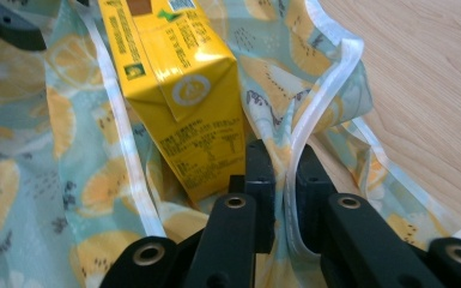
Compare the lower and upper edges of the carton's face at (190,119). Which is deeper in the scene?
the lower edge

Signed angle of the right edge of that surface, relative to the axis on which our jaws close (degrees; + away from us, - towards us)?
26

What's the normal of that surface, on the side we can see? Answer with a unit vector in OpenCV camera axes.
[0.39, 0.77, -0.50]

